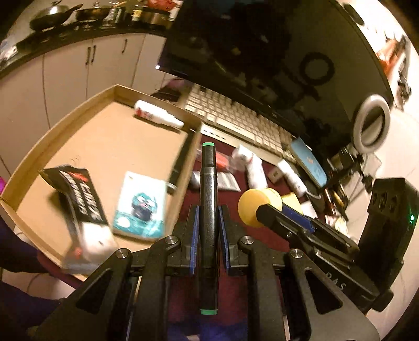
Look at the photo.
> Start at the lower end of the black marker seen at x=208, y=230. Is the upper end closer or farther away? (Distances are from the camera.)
farther away
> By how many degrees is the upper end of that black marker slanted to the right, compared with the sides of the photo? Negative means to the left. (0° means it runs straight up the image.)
0
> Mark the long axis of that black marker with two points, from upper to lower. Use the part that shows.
x=208, y=142 and x=208, y=315
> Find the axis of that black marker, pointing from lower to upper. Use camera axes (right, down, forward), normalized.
x=0.00, y=-0.86, z=0.50
